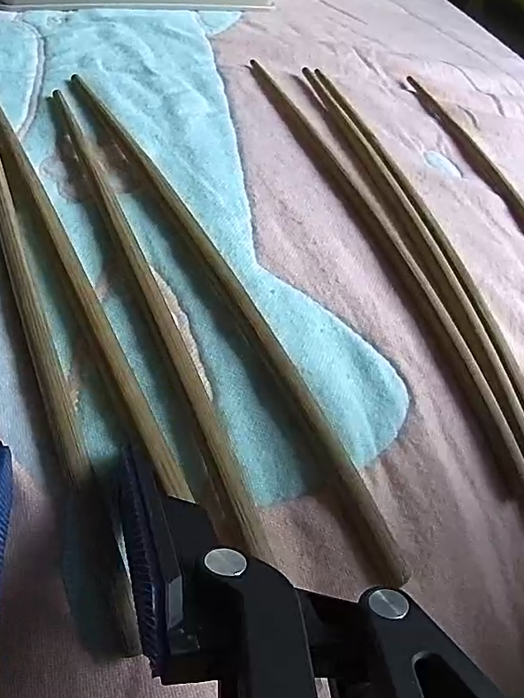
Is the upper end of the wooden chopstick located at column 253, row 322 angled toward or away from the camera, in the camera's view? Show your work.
Ends: upper column 75, row 74; lower column 401, row 585
Axis, lower to upper (right, down, forward): [-0.49, -0.78, 0.40]
Result: Away from the camera.
